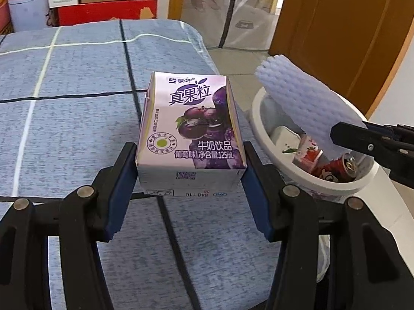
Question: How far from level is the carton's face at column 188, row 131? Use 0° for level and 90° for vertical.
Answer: 2 degrees

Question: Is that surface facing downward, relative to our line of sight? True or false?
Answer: False

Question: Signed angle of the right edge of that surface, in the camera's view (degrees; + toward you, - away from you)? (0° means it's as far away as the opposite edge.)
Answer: -6

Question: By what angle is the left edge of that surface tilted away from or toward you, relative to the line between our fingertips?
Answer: Toward by 4 degrees

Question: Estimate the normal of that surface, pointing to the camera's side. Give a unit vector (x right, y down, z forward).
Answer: [0.15, -0.55, -0.82]

